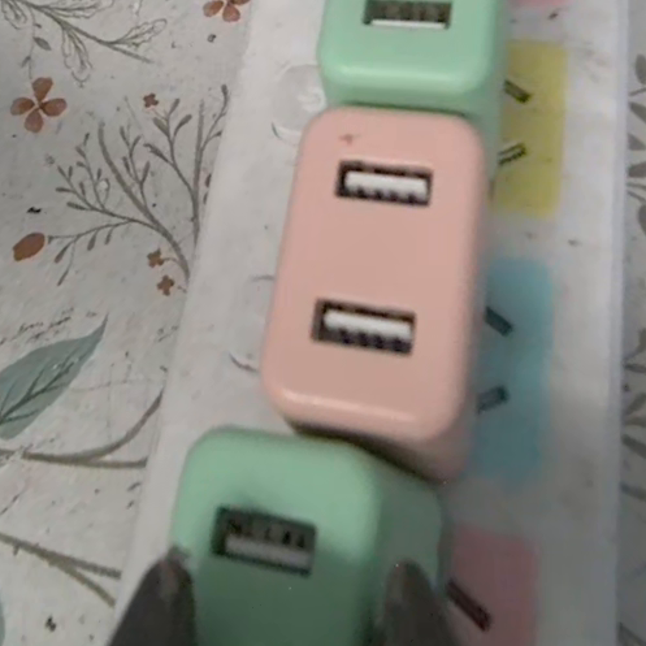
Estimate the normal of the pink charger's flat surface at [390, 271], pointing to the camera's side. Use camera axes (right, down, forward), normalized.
[-0.17, -0.24, -0.96]
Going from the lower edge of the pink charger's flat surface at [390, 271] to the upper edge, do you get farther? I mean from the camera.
Yes.
